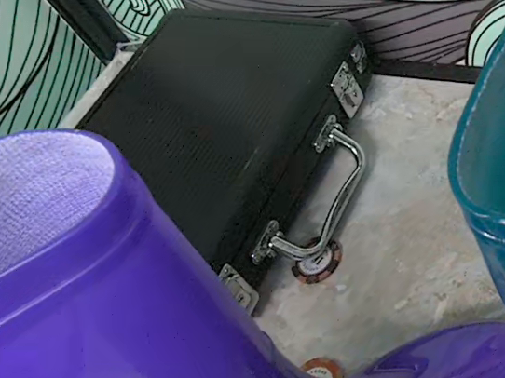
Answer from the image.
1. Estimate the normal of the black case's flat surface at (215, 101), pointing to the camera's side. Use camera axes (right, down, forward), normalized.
(-0.46, -0.61, -0.65)
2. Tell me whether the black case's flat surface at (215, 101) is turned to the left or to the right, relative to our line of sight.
Left.
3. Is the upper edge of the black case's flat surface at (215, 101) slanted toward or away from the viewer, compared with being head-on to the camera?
Away.
